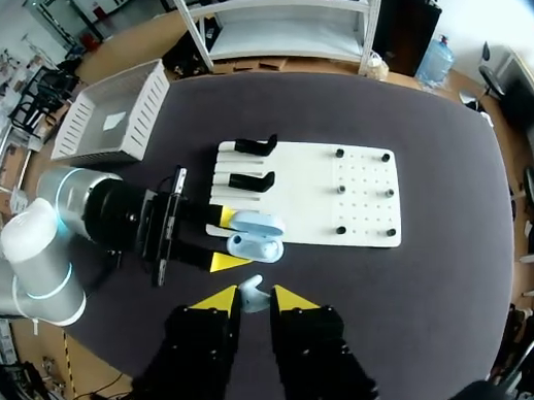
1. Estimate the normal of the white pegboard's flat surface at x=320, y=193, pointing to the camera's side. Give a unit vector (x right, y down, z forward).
[-0.12, -0.27, -0.95]
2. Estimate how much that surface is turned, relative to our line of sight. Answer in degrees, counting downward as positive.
-18
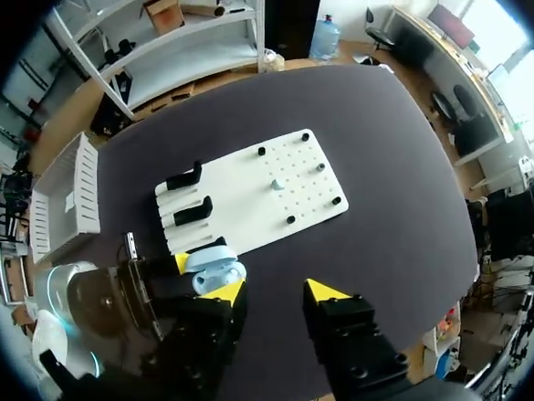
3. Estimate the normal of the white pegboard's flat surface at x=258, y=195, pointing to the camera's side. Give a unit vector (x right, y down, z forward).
[0.00, -0.23, -0.97]
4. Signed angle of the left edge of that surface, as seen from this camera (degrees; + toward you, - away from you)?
-2
